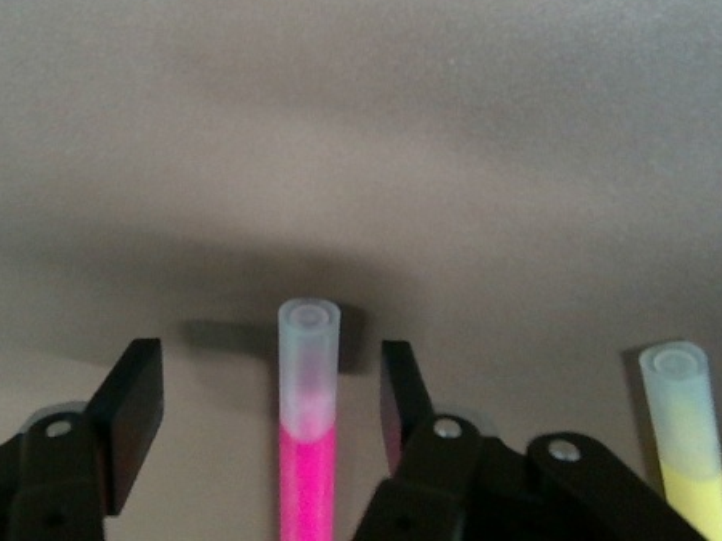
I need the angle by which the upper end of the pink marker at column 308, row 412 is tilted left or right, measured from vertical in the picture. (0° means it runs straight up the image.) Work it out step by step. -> Ends: upper column 308, row 299; lower column 308, row 540
Result: 0 deg.
